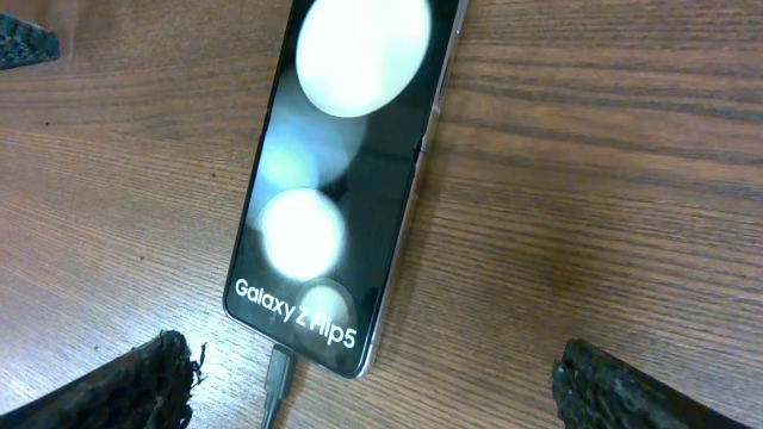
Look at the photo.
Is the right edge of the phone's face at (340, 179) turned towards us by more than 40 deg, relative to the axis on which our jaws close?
no
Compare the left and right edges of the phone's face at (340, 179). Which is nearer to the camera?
right
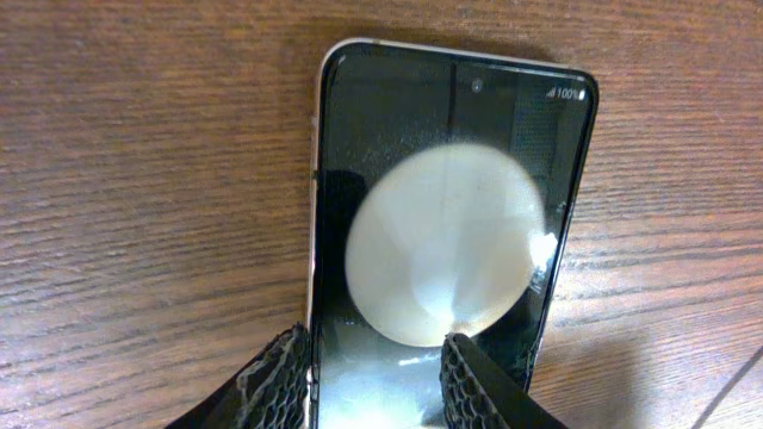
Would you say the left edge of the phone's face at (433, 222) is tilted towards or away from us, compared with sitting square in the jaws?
towards
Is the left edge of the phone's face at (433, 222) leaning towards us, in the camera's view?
yes
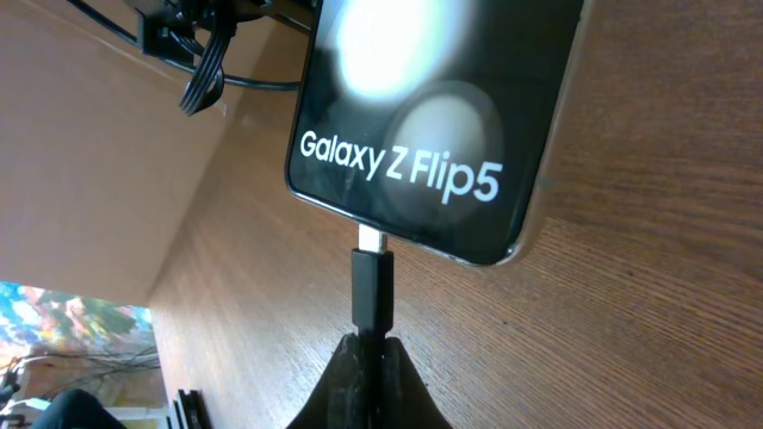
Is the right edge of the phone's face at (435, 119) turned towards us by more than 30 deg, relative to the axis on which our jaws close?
yes
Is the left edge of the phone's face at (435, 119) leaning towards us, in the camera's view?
no
